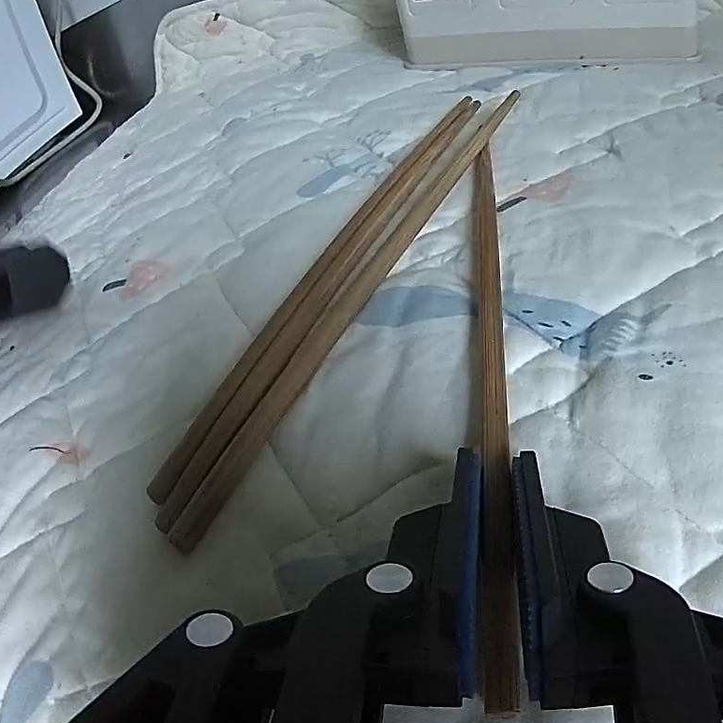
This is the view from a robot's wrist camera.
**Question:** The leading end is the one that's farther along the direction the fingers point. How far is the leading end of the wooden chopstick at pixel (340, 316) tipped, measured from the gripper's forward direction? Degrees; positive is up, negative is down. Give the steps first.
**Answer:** Ends: upper (519, 94); lower (178, 549)
Axis, lower to upper (right, down, forward): (0.50, -0.73, 0.46)
Fingers: (0.21, -0.32, 0.93)
Result: 34

